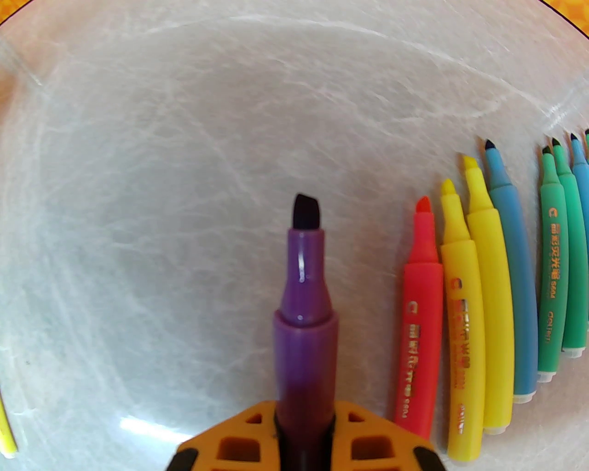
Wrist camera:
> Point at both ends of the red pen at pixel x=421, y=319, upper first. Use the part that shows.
x=421, y=196 and x=407, y=438
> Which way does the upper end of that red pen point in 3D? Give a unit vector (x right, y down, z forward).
[0.06, -0.97, 0.22]
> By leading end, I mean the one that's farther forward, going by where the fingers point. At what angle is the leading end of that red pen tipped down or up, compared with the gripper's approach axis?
53 degrees up.
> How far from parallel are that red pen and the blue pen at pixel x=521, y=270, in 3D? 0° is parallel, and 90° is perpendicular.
10 degrees.
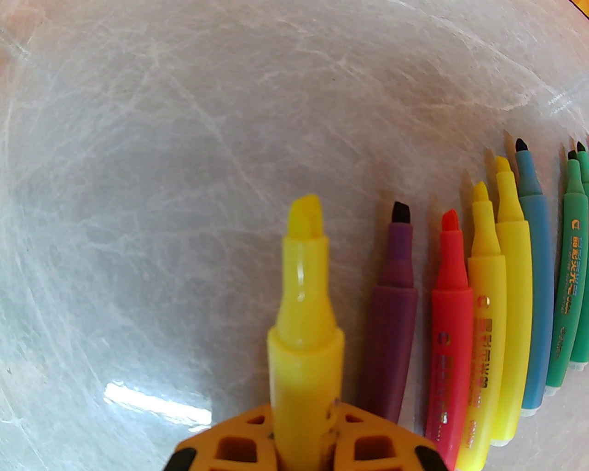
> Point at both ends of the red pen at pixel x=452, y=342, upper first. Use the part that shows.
x=447, y=210 and x=436, y=470
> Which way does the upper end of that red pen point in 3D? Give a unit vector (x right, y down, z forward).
[-0.06, -0.99, 0.08]
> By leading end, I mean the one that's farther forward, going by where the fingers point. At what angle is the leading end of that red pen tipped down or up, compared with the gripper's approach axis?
61 degrees up.
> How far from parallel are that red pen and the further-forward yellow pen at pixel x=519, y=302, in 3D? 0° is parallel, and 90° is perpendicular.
3 degrees.
